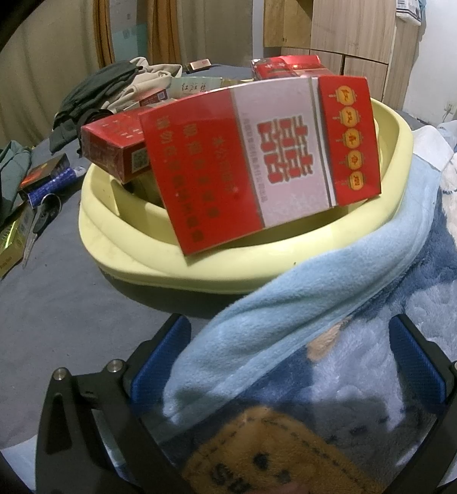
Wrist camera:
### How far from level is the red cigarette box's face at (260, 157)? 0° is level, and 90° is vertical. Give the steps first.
Normal (right, down, forward): x=0.14, y=0.35, z=-0.92
Up: x=-0.22, y=-0.58, z=-0.78
Result: 61°

